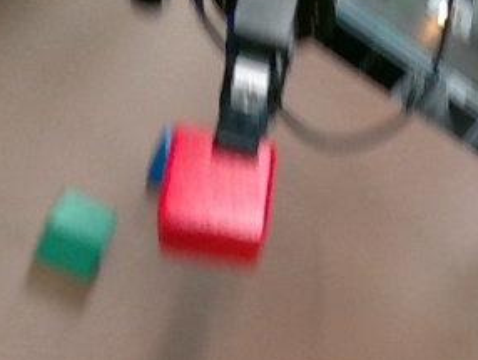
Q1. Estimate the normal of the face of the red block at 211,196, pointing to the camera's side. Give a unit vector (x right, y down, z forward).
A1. [0.15, -0.61, -0.77]

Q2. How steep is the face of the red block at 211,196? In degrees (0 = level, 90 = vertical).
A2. 26°

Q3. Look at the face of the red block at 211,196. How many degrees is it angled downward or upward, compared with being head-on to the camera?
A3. up by 37°

